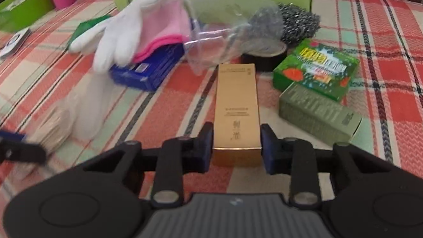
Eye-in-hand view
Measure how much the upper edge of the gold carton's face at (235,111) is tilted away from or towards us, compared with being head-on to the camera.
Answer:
37° away.
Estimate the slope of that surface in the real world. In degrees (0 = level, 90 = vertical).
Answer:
3°.
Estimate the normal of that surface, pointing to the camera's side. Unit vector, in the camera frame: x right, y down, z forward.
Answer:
x=-0.12, y=-0.58, z=-0.81
